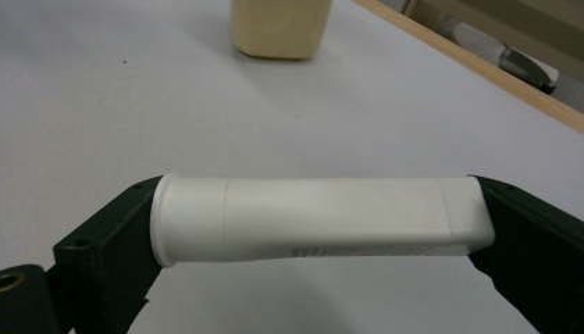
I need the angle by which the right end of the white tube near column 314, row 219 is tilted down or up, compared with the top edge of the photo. 0°.
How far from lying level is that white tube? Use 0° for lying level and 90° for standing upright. 10°.
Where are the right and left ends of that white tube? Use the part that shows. column 491, row 217 and column 151, row 219
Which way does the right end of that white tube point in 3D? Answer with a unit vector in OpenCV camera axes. [1.00, -0.01, 0.01]
